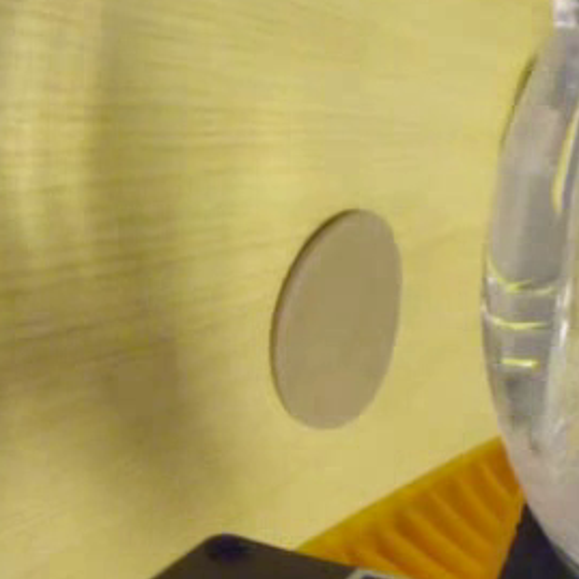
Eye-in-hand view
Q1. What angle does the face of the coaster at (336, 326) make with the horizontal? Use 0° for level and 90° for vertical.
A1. 2 degrees

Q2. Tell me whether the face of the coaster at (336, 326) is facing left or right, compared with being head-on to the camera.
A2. right

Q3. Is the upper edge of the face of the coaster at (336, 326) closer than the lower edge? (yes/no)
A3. yes

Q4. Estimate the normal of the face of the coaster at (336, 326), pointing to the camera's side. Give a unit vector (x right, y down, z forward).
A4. (0.79, 0.21, -0.58)

